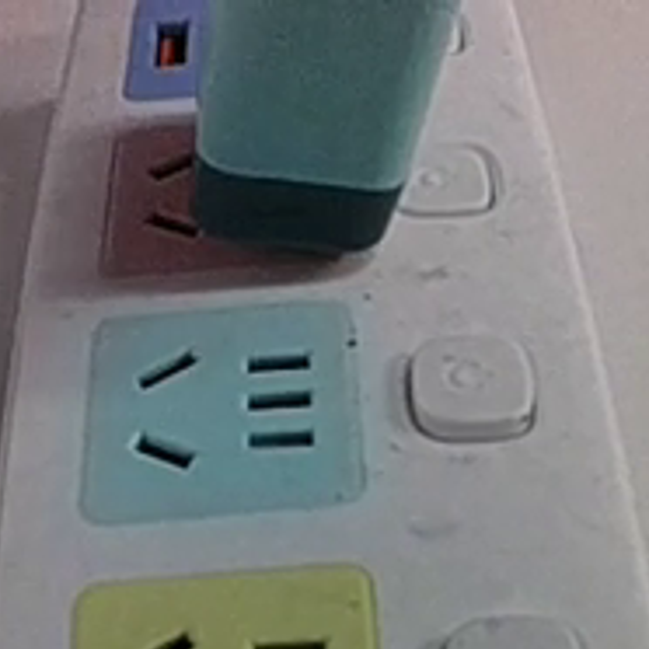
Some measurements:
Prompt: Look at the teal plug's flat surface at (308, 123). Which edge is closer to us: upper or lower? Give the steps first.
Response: Normal (right, down, forward): x=-0.21, y=0.54, z=-0.81
Result: upper

